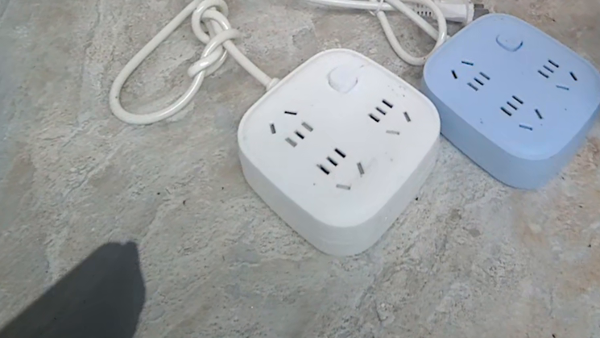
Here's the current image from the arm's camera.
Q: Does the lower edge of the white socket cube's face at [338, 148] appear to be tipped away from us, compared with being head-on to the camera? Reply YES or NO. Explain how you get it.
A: Normal (right, down, forward): (-0.06, -0.57, -0.82)
Result: NO
